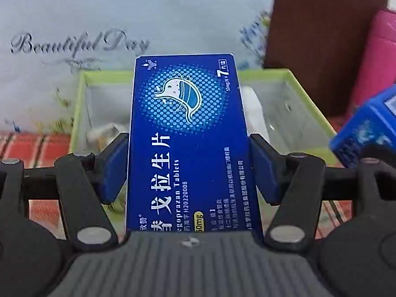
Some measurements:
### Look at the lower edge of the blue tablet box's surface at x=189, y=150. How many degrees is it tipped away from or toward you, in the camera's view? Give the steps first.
Normal (right, down, forward): (0.03, -0.49, -0.87)
Result: Toward me by 29°

